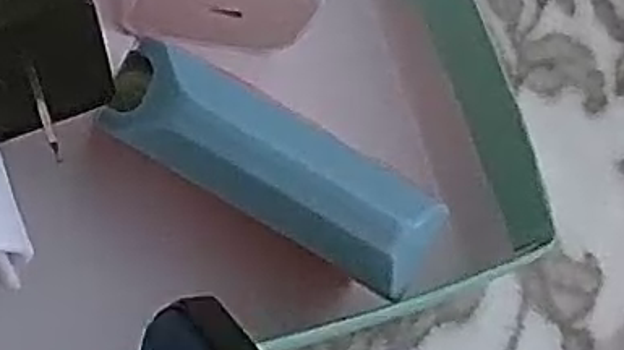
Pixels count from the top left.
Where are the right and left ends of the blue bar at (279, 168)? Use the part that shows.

(435, 262) and (119, 75)

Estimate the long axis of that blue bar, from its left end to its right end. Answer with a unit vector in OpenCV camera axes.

(0.84, 0.48, 0.26)

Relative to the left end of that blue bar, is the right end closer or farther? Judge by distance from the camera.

farther

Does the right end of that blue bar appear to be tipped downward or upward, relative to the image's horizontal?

downward

